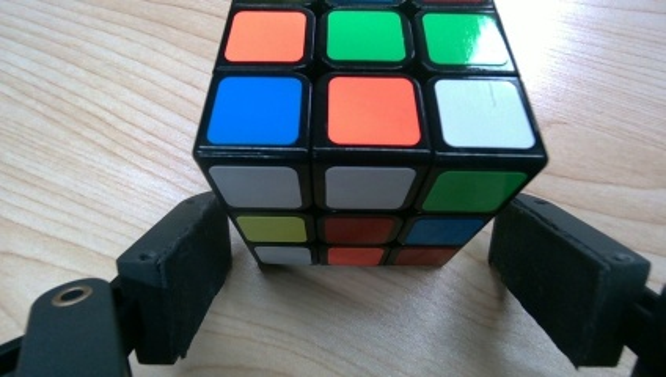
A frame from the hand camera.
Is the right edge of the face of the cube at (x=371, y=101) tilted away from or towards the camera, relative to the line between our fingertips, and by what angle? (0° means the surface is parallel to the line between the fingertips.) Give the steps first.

Normal (right, down, forward): (0.01, -0.45, -0.89)
Line between the fingertips: (1.00, 0.01, 0.01)
Result: 0 deg

